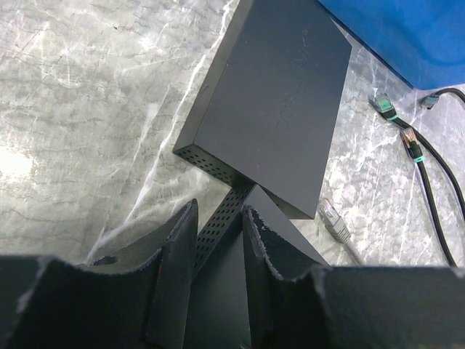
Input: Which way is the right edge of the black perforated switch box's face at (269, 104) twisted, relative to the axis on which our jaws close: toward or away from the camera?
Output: away
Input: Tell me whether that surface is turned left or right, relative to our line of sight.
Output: right
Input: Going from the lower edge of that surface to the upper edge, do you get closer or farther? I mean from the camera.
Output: farther
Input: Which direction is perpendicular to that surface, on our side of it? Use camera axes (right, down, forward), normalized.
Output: x=0.59, y=-0.13, z=-0.80
